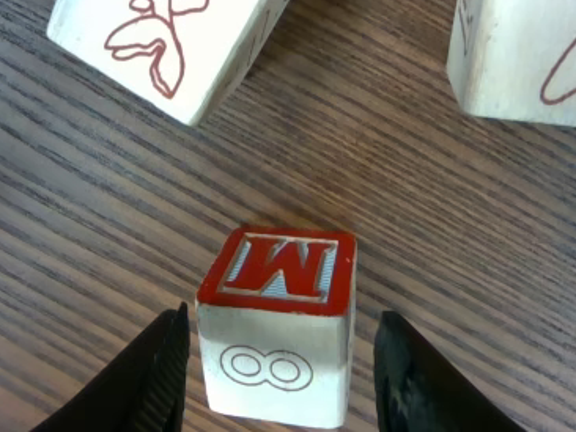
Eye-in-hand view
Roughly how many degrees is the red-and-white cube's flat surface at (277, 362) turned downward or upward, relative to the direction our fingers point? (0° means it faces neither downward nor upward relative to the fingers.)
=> 3° upward.
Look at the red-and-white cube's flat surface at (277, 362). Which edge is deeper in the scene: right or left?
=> The left edge.
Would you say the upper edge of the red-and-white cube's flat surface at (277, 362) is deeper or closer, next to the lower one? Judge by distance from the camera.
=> Closer.
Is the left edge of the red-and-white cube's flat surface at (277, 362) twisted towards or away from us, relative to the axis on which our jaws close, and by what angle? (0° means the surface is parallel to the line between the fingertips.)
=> 11° away from us.
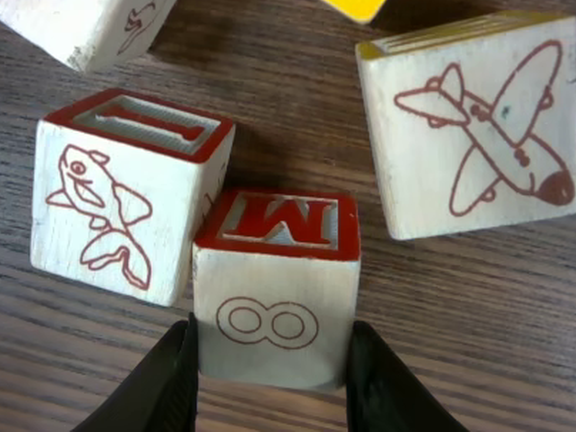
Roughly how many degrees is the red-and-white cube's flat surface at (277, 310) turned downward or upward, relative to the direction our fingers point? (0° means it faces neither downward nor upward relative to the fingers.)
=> 5° upward.
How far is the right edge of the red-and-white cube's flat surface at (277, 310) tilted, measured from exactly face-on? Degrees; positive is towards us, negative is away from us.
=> 7
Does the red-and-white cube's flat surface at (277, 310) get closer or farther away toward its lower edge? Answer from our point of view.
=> Farther away.
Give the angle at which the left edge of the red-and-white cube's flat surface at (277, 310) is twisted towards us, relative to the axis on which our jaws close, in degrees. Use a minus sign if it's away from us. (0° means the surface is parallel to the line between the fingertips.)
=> -6
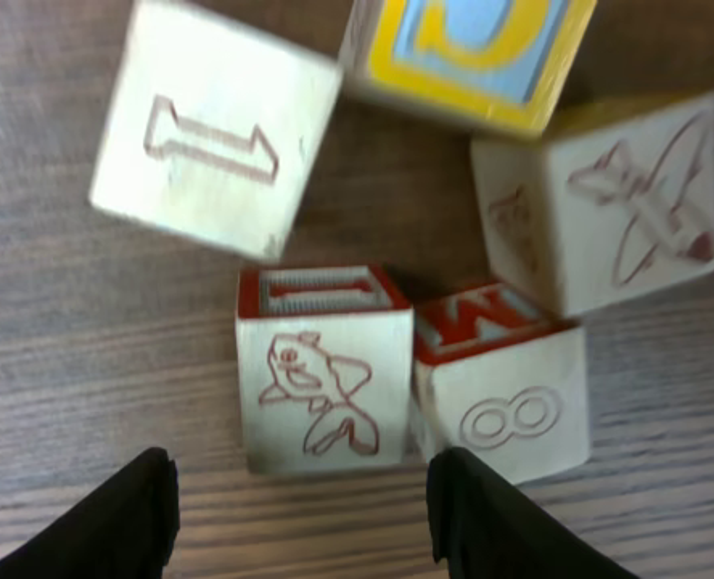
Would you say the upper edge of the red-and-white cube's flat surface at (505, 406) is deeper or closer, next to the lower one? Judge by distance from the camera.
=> Closer.
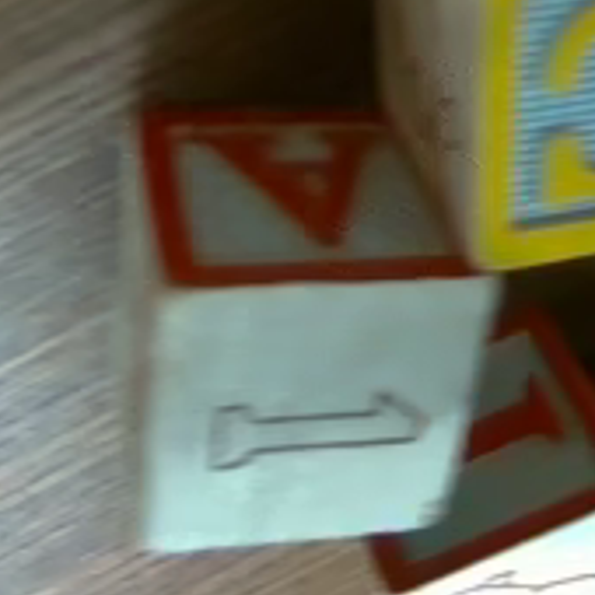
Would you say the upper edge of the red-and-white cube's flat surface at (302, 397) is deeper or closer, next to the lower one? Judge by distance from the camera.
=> Closer.
